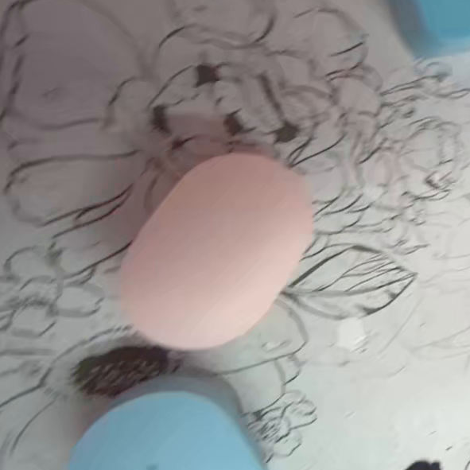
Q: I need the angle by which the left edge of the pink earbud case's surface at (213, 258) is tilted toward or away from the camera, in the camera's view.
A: 3° away
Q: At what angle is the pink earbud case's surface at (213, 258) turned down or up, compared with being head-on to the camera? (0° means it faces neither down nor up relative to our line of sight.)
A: 5° down
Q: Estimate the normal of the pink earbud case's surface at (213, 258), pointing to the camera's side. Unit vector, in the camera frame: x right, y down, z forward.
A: (-0.03, 0.06, -1.00)
